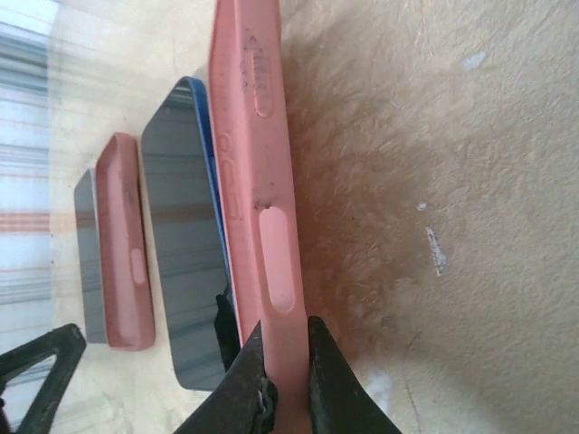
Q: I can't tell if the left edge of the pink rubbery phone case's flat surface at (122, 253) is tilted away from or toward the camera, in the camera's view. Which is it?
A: away
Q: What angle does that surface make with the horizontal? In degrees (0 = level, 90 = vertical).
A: 1°
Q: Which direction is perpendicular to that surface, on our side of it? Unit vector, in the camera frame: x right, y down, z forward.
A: [-0.73, 0.01, -0.69]
